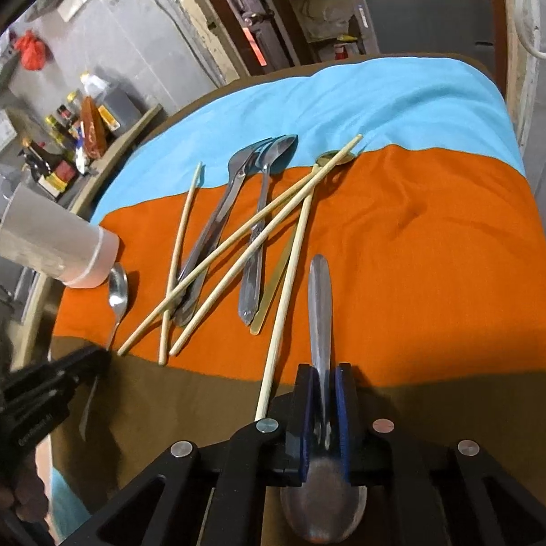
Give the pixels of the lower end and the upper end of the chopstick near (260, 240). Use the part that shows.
(171, 355) and (361, 135)
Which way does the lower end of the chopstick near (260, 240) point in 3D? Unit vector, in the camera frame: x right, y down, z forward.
(-0.64, 0.77, -0.04)
